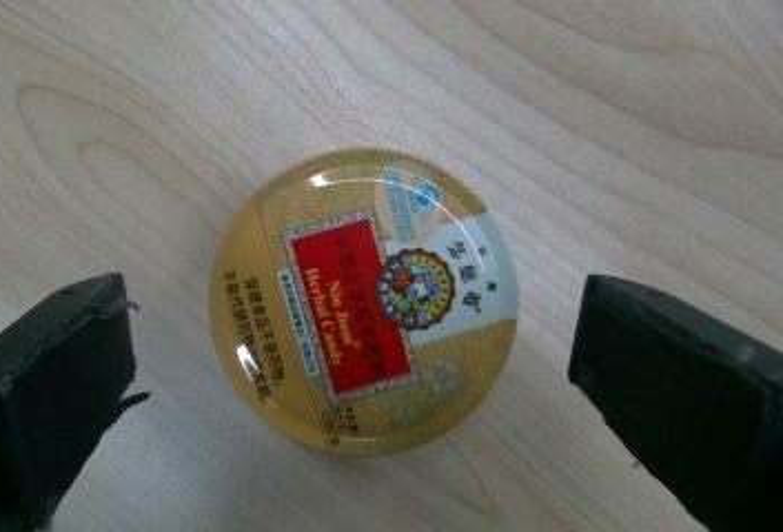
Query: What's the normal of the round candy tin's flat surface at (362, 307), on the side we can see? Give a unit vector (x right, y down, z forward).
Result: [0.18, 0.07, -0.98]
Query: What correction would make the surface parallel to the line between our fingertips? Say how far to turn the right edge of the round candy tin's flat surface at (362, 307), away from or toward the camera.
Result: turn it 1° toward the camera
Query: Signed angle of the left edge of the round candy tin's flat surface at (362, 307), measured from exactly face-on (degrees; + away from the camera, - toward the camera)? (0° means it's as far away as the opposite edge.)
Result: -7
